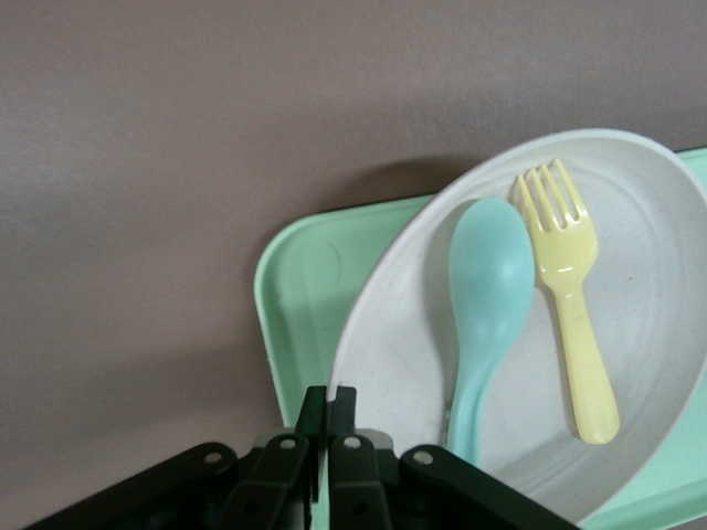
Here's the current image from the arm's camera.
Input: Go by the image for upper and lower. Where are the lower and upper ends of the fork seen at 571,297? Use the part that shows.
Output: 600,443 and 544,162
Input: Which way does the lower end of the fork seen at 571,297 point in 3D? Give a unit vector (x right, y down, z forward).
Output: [0.36, 0.85, 0.37]
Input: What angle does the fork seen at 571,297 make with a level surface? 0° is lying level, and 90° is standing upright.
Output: 4°
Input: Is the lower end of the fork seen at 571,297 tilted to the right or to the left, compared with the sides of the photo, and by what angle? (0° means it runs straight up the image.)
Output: To the right by 11°
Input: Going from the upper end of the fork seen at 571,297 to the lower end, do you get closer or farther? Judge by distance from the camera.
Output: Farther
